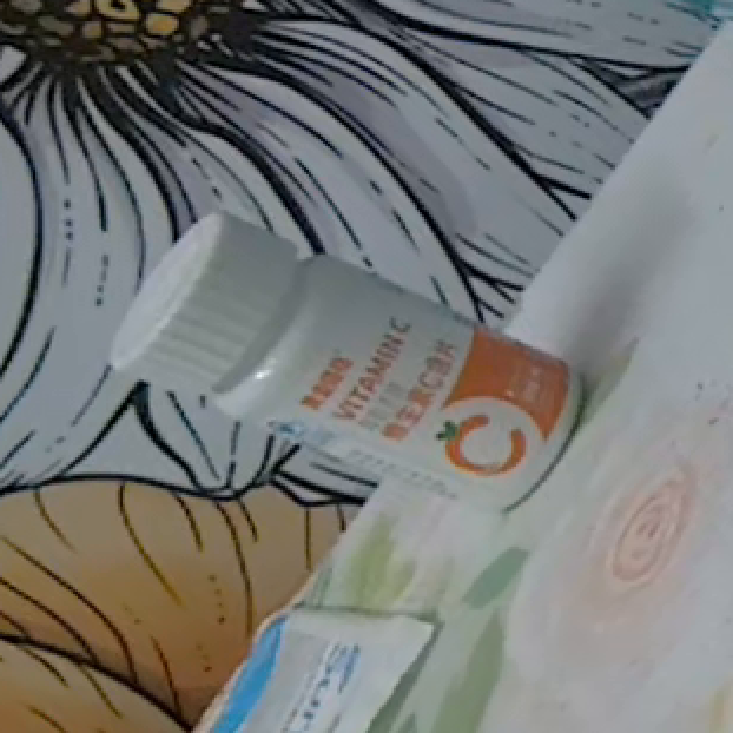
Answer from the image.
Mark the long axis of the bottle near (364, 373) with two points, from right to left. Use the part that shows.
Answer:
(560, 450) and (139, 286)
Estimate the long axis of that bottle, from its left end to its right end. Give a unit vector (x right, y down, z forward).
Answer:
x=0.89, y=0.44, z=0.14
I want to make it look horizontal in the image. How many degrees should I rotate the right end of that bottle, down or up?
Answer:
Turn it 21° up.
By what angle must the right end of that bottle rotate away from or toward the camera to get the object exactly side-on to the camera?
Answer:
Turn it 8° toward the camera.
